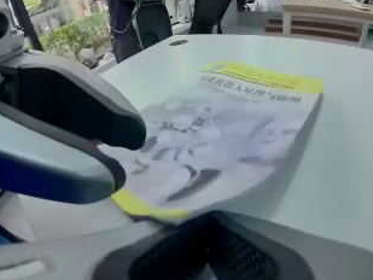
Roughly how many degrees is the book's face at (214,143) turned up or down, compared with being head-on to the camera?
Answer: Up by 42°
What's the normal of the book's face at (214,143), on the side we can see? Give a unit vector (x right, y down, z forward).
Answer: (-0.19, -0.68, -0.71)
